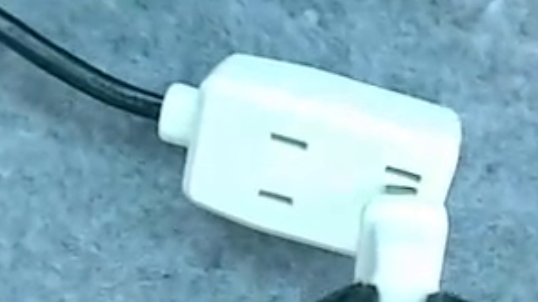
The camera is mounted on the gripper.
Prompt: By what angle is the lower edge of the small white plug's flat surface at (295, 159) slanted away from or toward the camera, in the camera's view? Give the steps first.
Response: Normal (right, down, forward): [-0.30, 0.30, -0.91]
Result: Away from the camera by 19°

